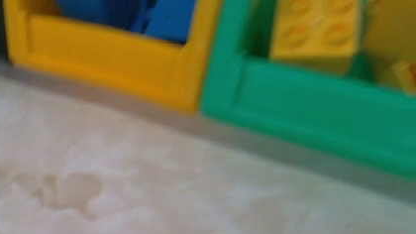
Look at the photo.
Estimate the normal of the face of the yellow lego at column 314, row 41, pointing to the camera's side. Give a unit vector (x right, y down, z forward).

(-0.06, -0.48, -0.87)

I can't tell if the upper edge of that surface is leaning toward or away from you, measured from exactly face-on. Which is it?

away

